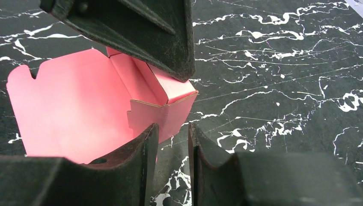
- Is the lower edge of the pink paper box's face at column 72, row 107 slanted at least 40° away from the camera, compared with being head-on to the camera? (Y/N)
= N
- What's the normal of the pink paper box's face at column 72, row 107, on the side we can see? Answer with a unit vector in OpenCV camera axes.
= (0.15, -0.47, -0.87)
